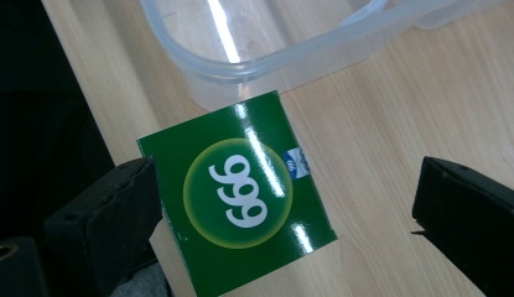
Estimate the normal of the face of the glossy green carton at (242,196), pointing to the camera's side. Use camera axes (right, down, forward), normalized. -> (0.11, -0.10, -0.99)
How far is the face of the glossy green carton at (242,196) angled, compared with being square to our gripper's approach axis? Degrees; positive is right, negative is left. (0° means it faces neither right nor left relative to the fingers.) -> 8
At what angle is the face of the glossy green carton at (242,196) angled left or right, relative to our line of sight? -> Right by 3°
